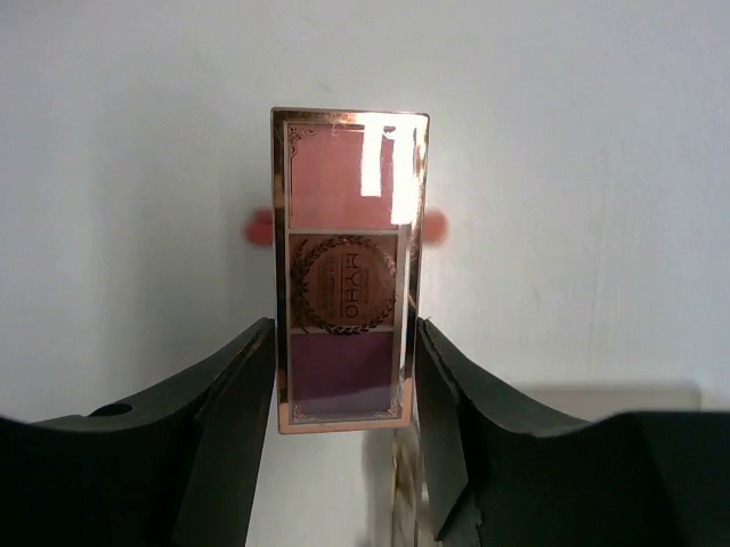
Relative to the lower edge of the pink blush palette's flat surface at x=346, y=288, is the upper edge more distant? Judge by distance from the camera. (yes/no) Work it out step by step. Normal (right, down, forward): x=0.13, y=0.14, z=-0.98
Result: No
